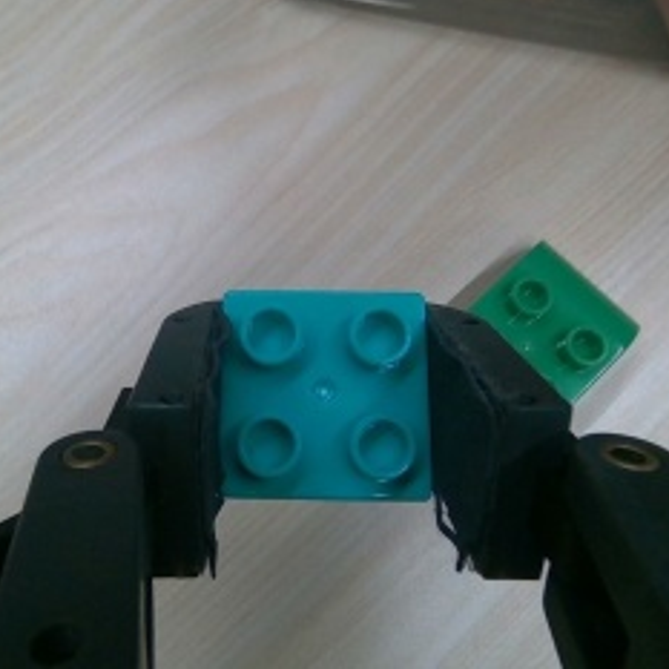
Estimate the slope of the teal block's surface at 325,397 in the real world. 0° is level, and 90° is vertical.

4 degrees

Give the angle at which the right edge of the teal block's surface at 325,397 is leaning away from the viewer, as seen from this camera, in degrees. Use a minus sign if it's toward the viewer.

4

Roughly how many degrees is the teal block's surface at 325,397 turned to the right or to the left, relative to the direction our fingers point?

2 degrees left

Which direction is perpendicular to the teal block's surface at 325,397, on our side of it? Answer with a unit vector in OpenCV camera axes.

(0.08, -0.19, -0.98)

